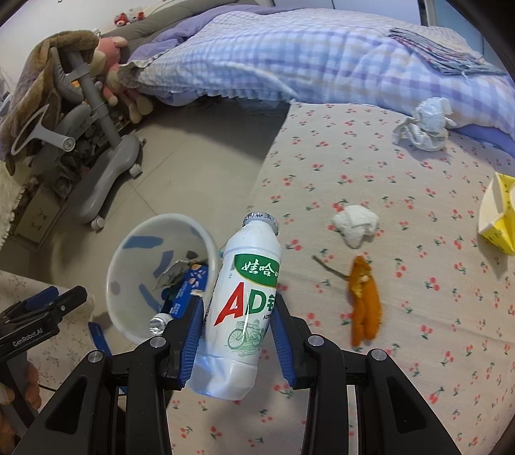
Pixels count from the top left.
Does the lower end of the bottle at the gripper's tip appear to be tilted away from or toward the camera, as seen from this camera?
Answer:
toward
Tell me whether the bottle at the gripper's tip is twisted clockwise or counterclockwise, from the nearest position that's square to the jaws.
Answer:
clockwise
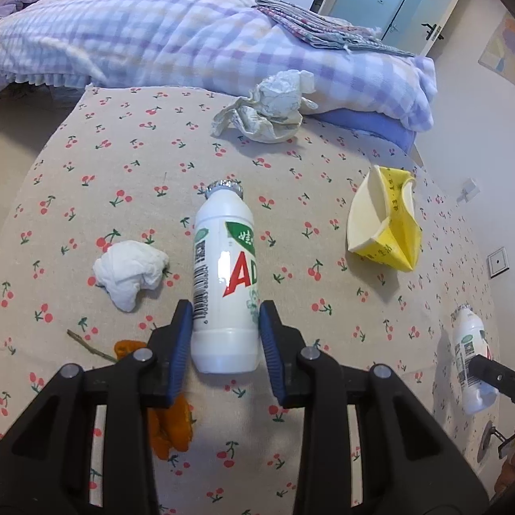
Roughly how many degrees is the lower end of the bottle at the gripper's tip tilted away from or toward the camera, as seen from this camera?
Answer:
25° toward
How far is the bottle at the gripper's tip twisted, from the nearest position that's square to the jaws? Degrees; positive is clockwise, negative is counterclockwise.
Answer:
-1
